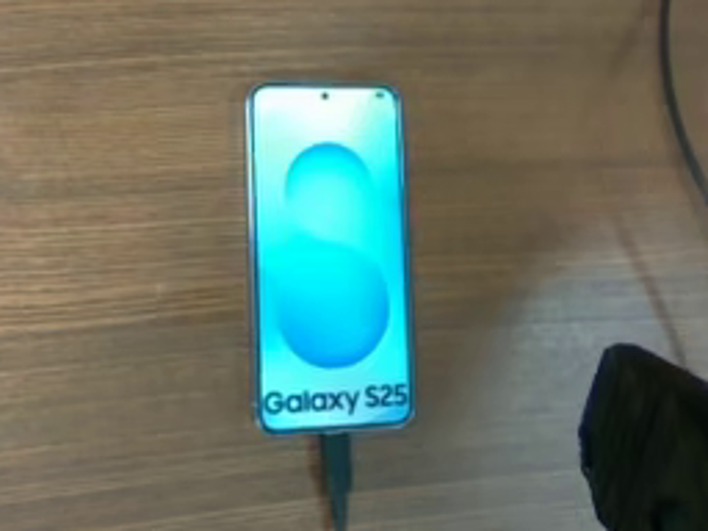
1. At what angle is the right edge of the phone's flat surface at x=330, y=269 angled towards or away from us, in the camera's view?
21 degrees away from us
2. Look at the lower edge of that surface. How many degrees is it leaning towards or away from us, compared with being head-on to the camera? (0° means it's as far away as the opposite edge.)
3 degrees away from us
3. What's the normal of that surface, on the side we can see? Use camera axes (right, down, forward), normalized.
[0.37, 0.05, -0.93]
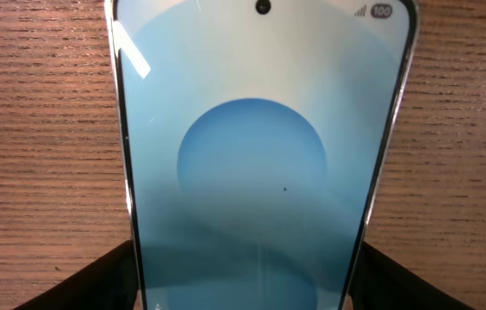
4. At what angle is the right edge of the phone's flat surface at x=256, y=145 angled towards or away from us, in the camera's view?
3 degrees away from us
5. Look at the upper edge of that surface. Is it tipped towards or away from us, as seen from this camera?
towards us
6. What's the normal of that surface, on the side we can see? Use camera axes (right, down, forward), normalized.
[0.00, 0.33, -0.94]
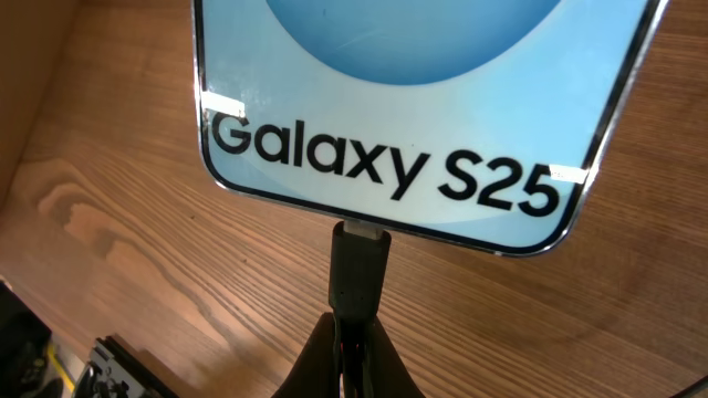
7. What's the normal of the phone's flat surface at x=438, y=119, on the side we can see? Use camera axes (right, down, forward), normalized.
[-0.26, 0.29, -0.92]
